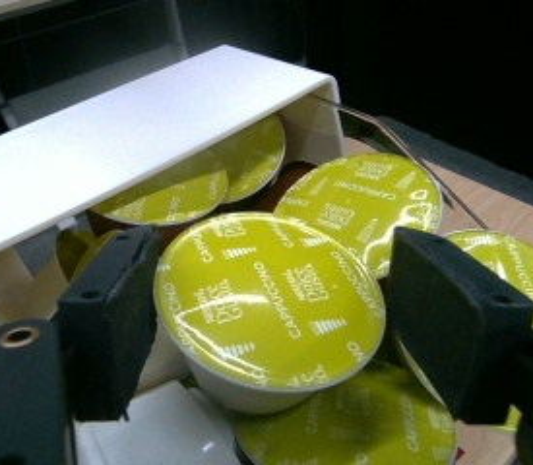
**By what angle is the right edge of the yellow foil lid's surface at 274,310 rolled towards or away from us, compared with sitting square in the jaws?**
4° away from us

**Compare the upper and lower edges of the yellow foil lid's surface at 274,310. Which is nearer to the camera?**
the lower edge

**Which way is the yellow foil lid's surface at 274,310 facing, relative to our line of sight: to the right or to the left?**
to the right

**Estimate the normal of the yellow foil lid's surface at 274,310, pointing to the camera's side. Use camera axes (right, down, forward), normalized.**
x=0.12, y=-0.70, z=-0.70

